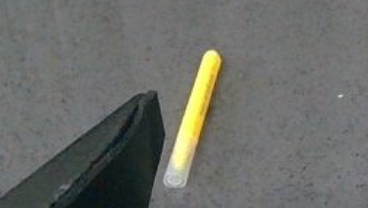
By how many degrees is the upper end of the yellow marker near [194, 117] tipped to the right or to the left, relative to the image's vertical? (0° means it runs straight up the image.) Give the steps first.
Ends: upper [215, 51]; lower [171, 187]
Result: Right by 18°
